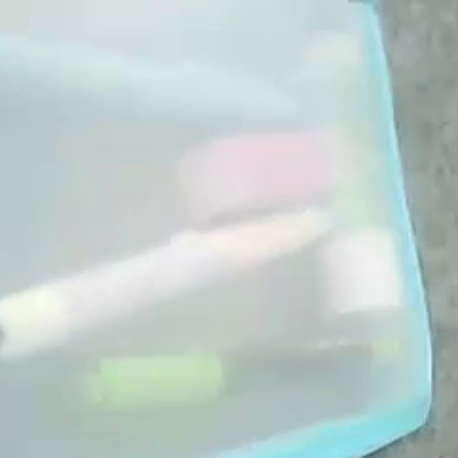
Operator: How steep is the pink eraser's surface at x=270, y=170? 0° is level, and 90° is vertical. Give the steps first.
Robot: Normal (right, down, forward): (0.71, -0.27, -0.65)
Up: (0.61, -0.35, -0.71)
Result: 8 degrees.
